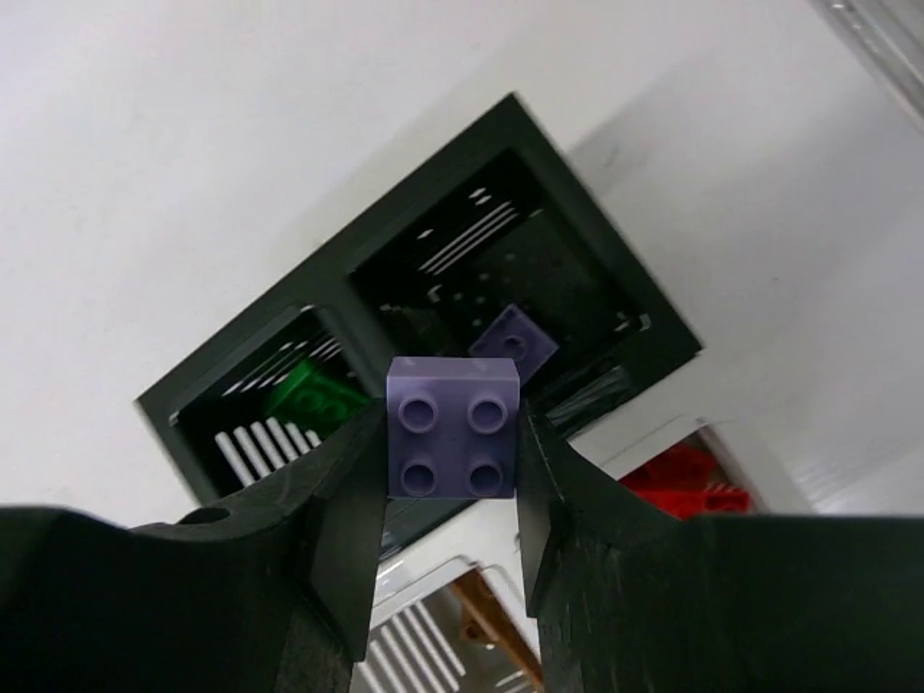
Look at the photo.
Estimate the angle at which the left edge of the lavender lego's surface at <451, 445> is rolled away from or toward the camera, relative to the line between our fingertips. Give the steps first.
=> Normal (right, down, forward): x=0.03, y=0.17, z=-0.99
Line between the fingertips: x=1.00, y=0.00, z=-0.03
Result: 3 degrees toward the camera.
